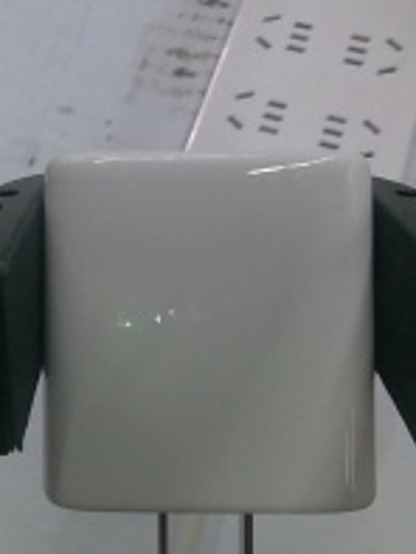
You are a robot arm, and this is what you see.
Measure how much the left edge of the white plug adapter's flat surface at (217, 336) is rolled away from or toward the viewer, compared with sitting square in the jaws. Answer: Away by 3 degrees.
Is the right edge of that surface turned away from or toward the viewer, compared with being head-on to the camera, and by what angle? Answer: Away by 4 degrees.
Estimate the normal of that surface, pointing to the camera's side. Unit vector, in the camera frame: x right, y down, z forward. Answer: (0.05, 0.03, -1.00)
